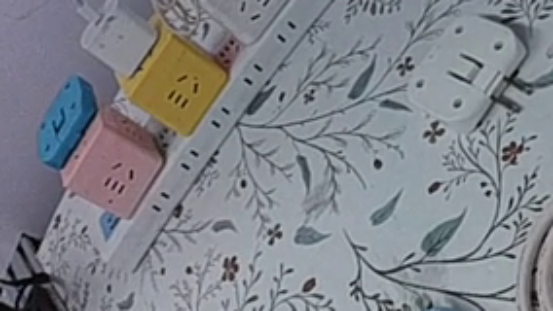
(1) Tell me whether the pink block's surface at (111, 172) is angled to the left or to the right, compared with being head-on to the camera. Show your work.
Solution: Normal (right, down, forward): [0.37, 0.42, -0.83]
Result: Right.
